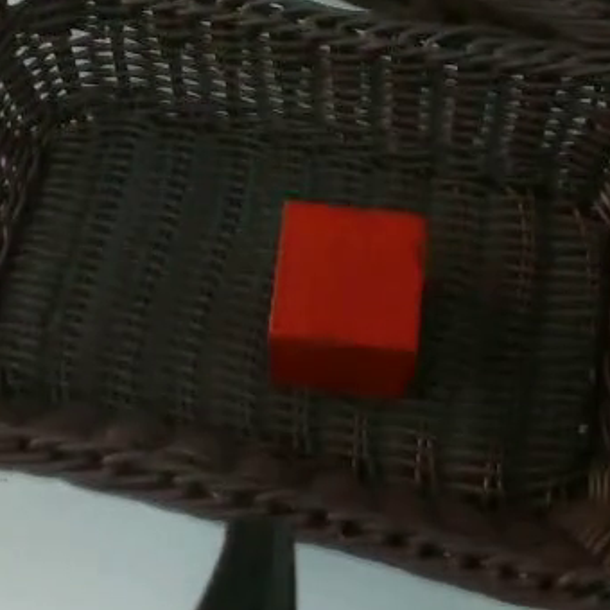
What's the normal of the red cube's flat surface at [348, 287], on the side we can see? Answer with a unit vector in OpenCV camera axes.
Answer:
x=-0.02, y=-0.38, z=-0.92
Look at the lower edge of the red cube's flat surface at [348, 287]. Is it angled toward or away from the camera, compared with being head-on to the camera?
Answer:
Toward the camera.
